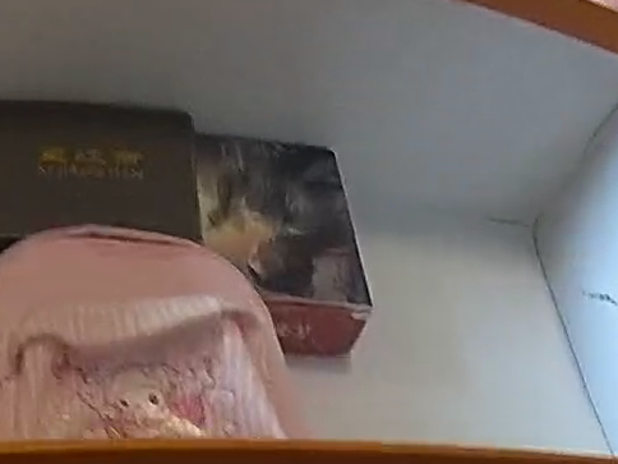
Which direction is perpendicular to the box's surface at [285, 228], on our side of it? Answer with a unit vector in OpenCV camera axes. (0.32, -0.72, -0.61)
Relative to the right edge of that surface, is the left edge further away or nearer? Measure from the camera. nearer
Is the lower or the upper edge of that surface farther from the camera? the upper edge
